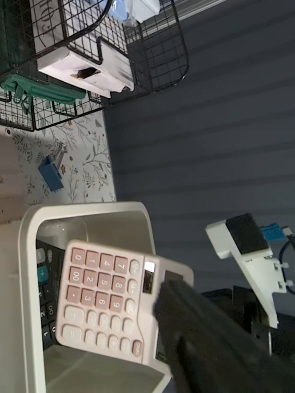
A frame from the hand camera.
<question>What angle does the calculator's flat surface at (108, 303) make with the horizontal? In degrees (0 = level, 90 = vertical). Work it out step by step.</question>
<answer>Normal (right, down, forward): x=0.22, y=-0.13, z=-0.97
Up: x=0.94, y=-0.12, z=-0.33
Result: 57 degrees</answer>
